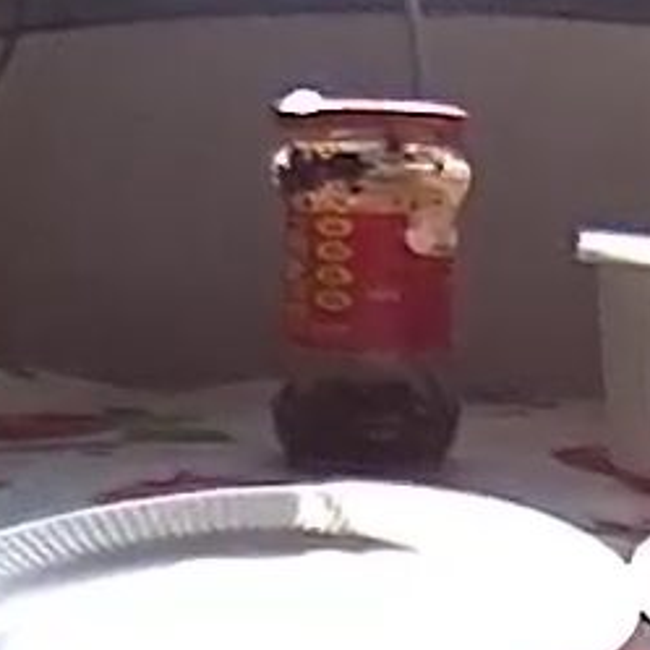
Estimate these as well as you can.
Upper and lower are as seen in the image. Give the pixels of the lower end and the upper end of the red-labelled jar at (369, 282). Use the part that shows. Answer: (366, 473) and (371, 93)
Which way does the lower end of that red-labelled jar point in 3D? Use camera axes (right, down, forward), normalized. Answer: (-0.01, 1.00, 0.09)
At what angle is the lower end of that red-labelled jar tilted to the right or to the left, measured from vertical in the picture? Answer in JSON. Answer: {"direction": "left", "degrees": 1}
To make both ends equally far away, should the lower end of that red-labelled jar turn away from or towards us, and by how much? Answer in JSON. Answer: {"turn": "towards", "degrees": 4}
